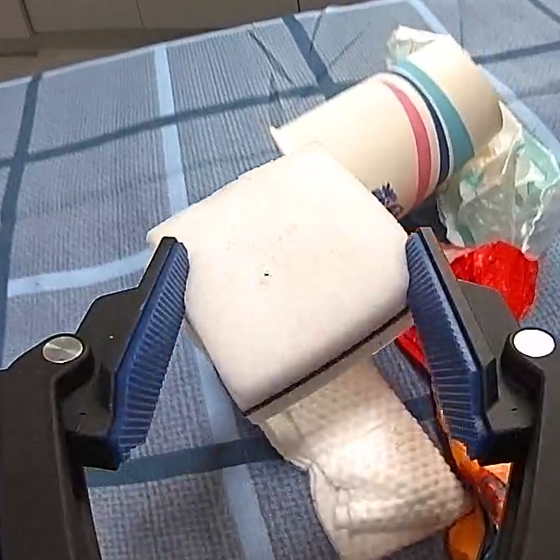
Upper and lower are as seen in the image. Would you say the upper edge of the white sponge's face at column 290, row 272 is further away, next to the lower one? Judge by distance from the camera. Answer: yes
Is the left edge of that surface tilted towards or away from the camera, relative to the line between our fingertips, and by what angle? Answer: 5 degrees away
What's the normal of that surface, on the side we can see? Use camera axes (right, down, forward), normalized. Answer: [-0.09, -0.47, -0.88]
